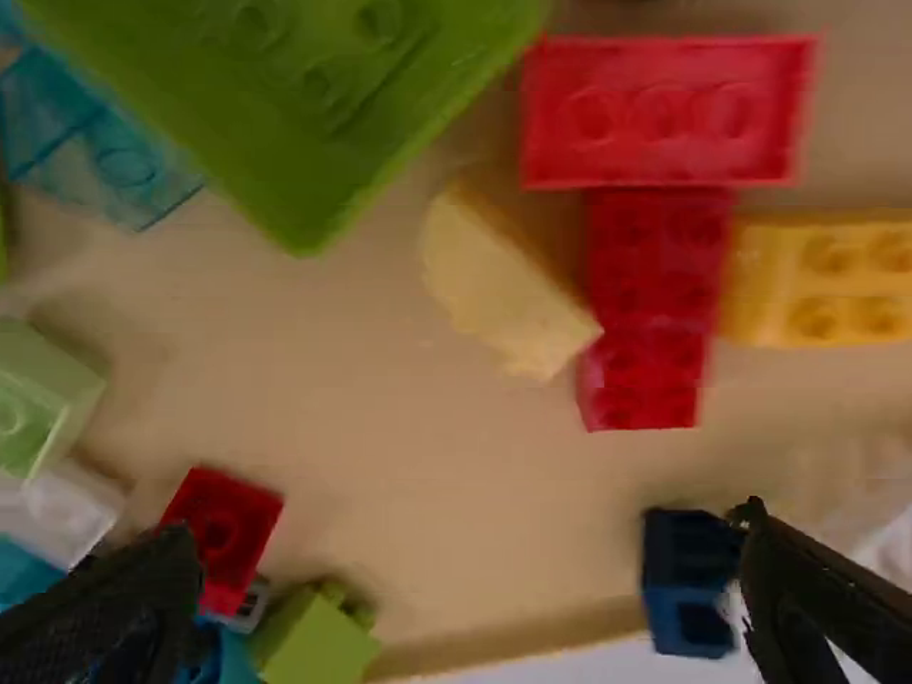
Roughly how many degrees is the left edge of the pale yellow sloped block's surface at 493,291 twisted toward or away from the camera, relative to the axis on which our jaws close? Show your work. Normal (right, down, forward): x=-0.04, y=0.40, z=-0.92
Line between the fingertips: x=1.00, y=-0.01, z=-0.03
Result: away by 1 deg
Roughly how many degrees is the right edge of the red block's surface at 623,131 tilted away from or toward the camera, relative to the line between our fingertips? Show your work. Normal (right, down, forward): x=-0.07, y=0.37, z=-0.93
Line between the fingertips: x=1.00, y=-0.01, z=-0.03
Result: toward by 3 deg
